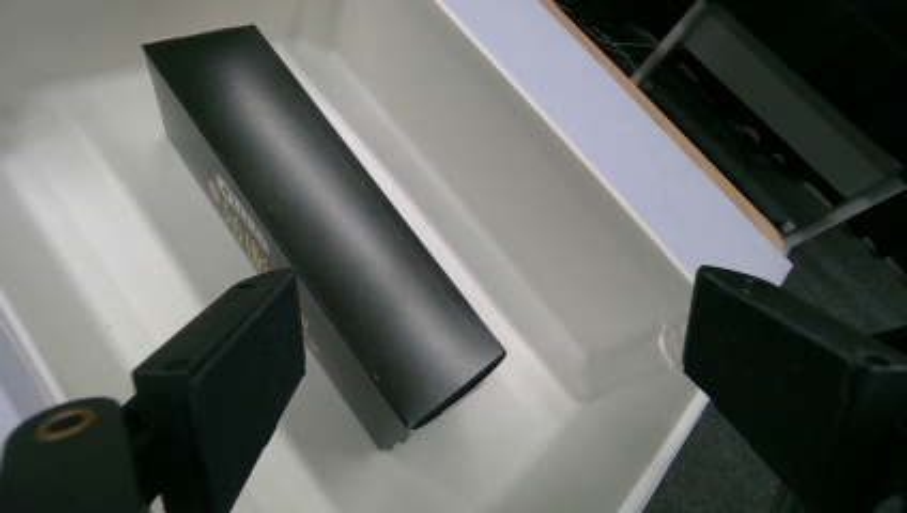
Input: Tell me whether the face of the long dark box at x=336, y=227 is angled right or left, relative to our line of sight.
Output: Right.
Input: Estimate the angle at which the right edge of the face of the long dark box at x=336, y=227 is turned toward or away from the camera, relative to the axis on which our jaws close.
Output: Away by 19°.
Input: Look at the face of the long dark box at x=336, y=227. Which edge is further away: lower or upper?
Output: Upper.
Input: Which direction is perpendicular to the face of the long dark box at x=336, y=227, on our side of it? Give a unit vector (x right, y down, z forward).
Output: [0.34, -0.45, -0.83]
